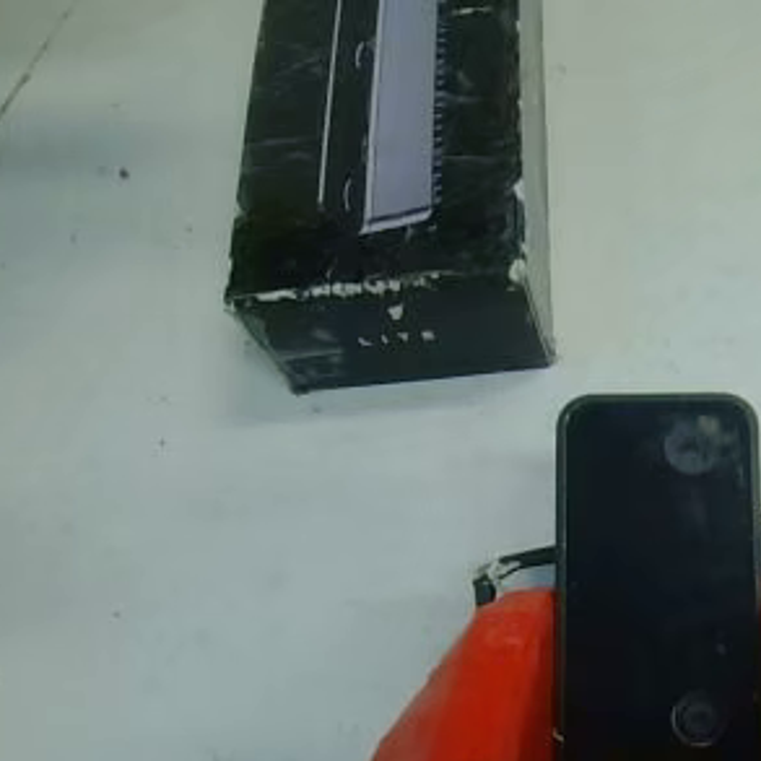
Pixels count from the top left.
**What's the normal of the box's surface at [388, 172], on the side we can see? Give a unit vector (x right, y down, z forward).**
x=-0.34, y=-0.55, z=-0.76

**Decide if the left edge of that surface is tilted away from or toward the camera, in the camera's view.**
Away

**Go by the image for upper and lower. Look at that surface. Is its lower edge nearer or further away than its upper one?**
Nearer

